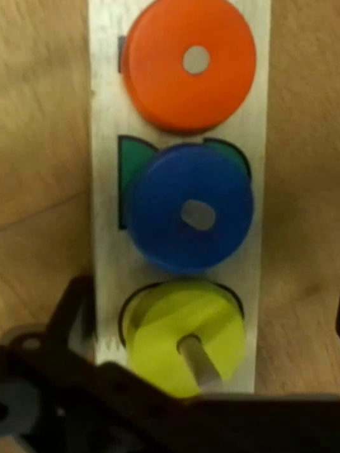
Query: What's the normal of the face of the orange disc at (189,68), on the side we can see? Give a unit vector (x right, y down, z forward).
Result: [0.23, 0.23, -0.95]
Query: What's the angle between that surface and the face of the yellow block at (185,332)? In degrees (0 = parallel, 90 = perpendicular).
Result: 4 deg
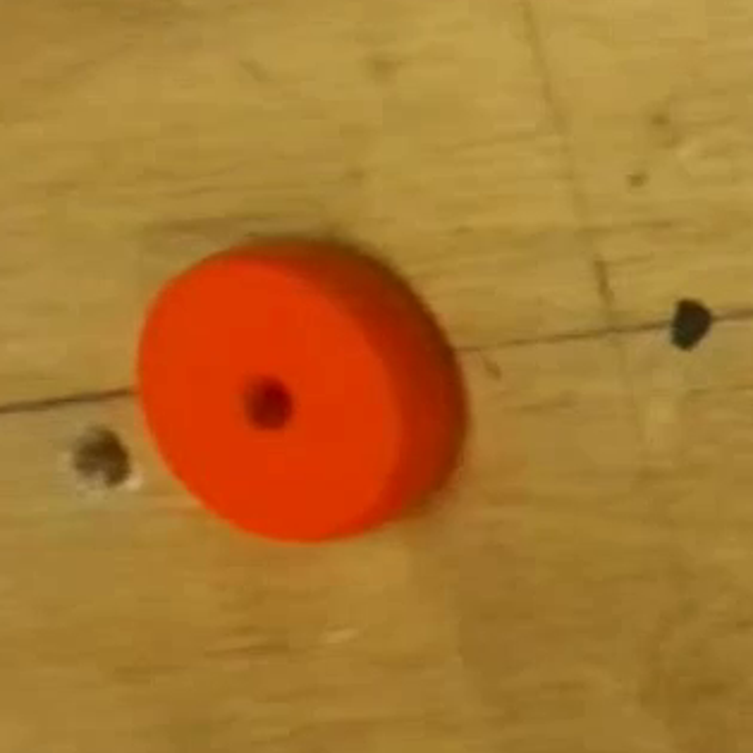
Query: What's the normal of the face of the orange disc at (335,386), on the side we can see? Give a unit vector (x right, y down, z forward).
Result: [-0.62, 0.25, -0.74]
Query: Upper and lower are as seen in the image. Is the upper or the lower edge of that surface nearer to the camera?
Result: upper
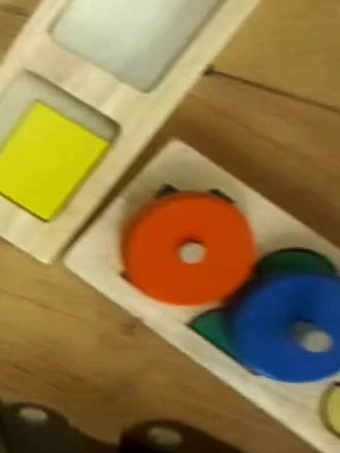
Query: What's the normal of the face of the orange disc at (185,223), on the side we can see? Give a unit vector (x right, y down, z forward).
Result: [0.19, 0.23, -0.96]
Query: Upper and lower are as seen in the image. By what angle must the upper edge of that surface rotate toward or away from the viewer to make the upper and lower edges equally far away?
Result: turn it 13 deg away from the viewer
